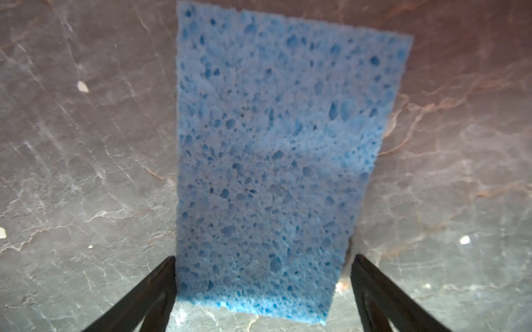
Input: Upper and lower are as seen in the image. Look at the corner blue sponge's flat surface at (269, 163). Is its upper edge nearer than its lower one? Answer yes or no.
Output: yes
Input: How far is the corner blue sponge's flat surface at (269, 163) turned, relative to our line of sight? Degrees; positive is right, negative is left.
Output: 0
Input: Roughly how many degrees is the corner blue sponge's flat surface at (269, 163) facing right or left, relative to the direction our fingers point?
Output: 3 degrees left
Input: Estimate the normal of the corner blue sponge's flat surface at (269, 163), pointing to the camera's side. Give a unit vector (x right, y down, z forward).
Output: (-0.02, 0.30, -0.95)
